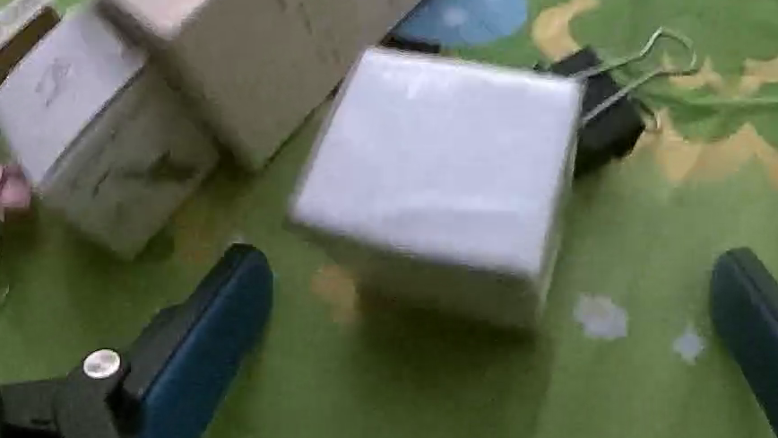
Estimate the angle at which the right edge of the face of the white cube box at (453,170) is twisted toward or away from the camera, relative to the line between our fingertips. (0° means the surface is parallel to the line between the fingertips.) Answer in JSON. {"direction": "toward", "degrees": 4}
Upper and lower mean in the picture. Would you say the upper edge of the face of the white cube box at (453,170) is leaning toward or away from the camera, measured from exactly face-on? away
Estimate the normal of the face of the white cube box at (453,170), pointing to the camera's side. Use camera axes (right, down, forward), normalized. x=-0.22, y=-0.38, z=-0.90
